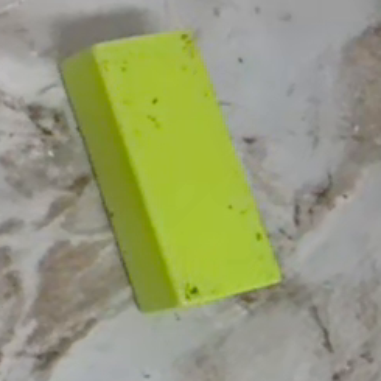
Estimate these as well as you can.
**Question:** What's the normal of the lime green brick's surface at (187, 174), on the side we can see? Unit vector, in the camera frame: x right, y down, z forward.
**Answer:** x=0.61, y=-0.22, z=-0.76

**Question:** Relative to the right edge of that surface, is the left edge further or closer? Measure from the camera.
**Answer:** Closer

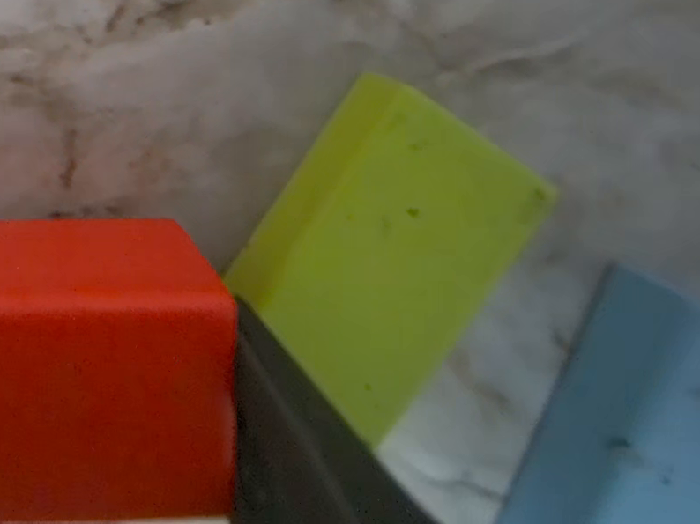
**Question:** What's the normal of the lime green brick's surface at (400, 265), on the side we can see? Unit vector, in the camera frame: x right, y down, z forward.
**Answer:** x=0.38, y=0.40, z=-0.83

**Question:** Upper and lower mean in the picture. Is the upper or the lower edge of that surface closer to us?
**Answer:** Upper

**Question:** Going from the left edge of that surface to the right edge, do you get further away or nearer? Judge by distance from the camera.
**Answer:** Further away

